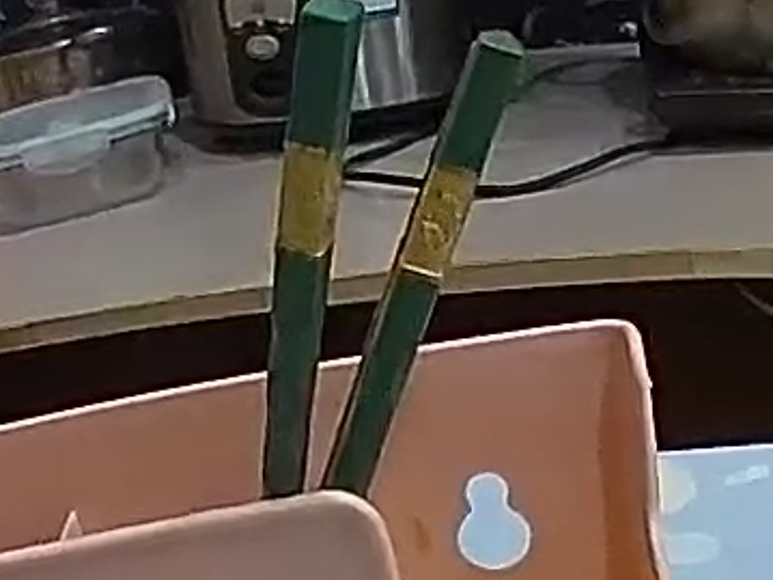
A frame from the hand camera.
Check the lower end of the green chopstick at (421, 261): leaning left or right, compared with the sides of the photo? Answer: Left
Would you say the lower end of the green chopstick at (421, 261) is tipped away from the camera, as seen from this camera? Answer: Yes
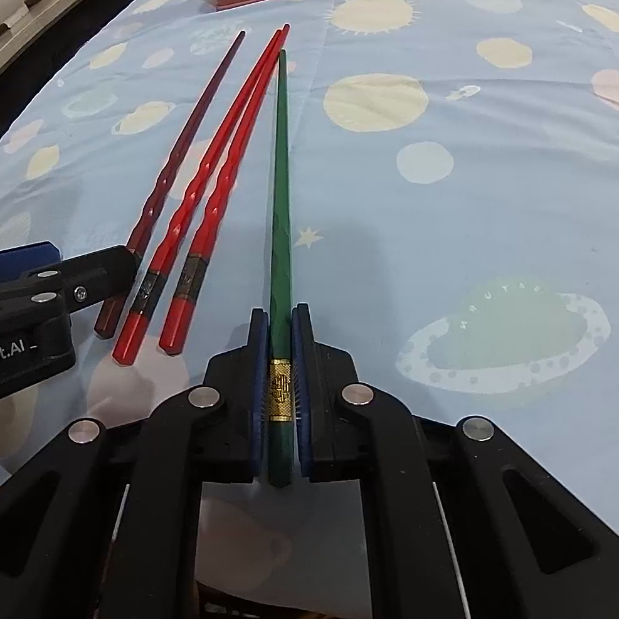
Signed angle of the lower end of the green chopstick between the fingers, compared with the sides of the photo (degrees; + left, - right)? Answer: 0
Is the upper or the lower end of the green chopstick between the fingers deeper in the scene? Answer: Upper
